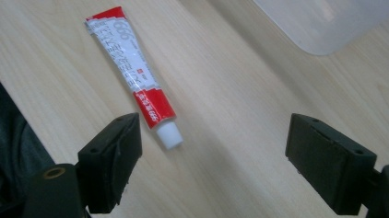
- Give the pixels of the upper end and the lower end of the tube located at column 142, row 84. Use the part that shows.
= column 102, row 12 and column 176, row 146
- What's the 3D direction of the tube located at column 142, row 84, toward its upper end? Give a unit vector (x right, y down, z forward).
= (-0.50, -0.84, 0.19)
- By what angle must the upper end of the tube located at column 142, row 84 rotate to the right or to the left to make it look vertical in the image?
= turn it 29 degrees to the right
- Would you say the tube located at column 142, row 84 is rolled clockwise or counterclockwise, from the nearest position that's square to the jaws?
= counterclockwise
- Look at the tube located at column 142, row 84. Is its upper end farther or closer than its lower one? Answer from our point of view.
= farther
